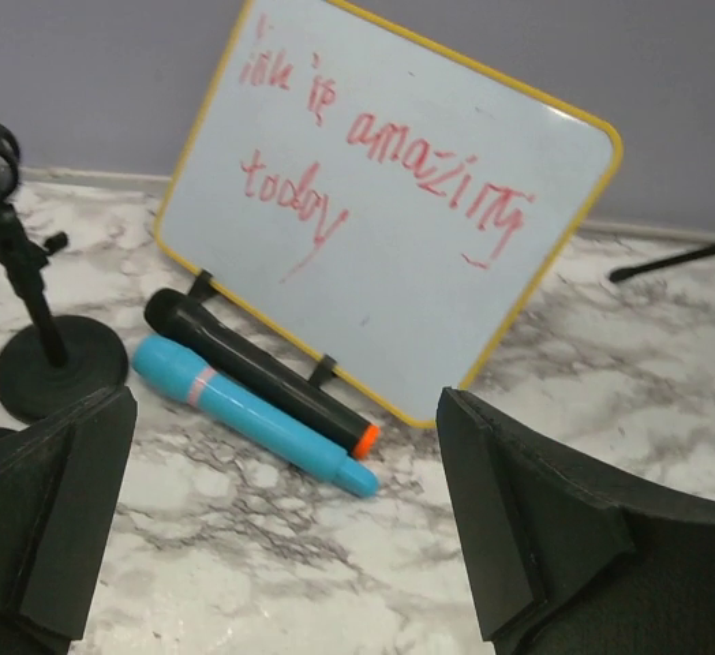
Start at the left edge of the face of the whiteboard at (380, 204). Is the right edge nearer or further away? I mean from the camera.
nearer
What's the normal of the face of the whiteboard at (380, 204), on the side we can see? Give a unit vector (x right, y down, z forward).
(-0.32, 0.11, -0.94)
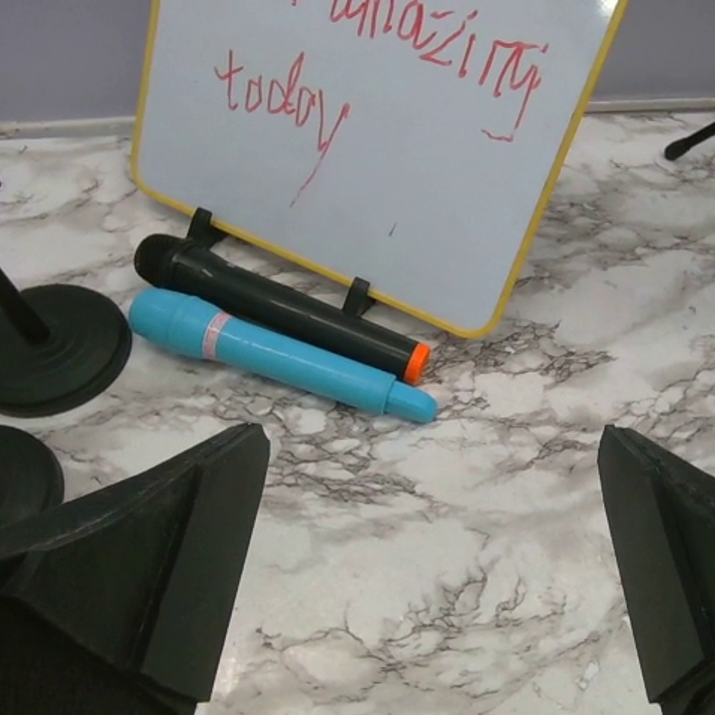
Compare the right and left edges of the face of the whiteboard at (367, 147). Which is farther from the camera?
the left edge
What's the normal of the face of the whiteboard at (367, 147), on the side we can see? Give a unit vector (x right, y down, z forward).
(-0.43, 0.26, -0.87)
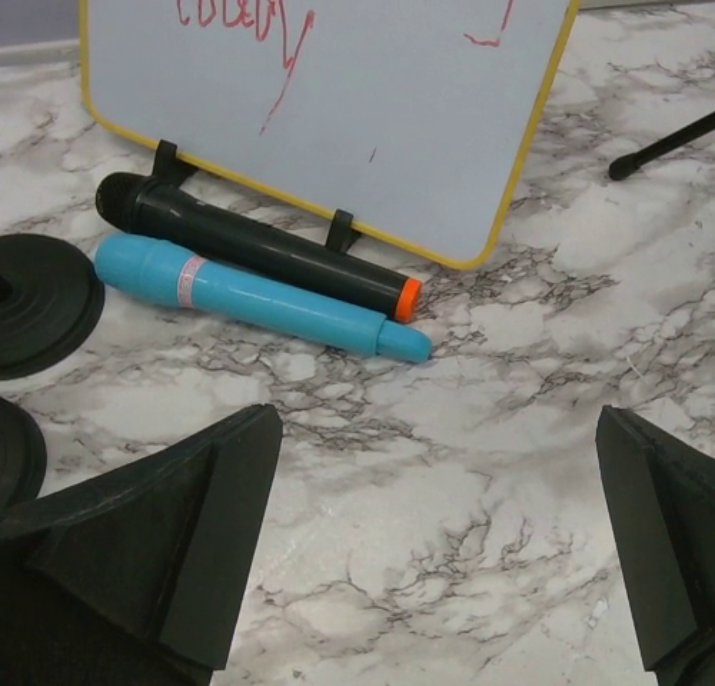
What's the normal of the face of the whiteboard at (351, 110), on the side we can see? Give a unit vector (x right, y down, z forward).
(-0.42, 0.39, -0.82)
